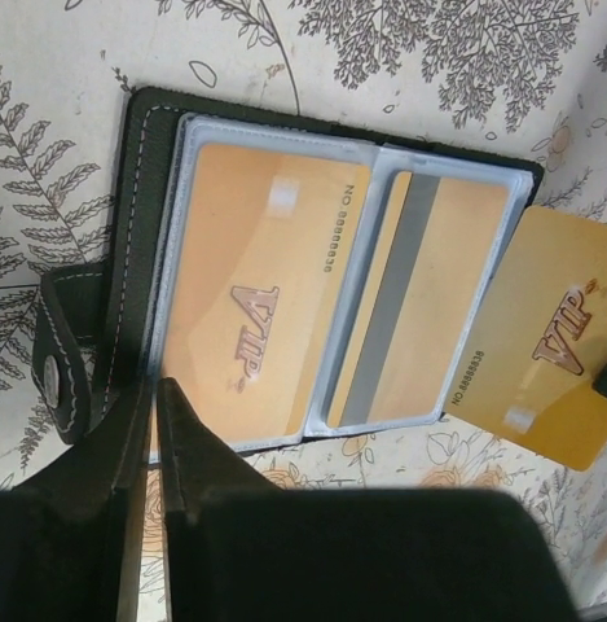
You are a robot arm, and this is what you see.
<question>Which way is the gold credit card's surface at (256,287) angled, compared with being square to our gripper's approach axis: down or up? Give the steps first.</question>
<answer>Normal (right, down, forward): [0.63, 0.36, -0.69]
Fingers: [-0.16, -0.76, 0.63]
Result: up</answer>
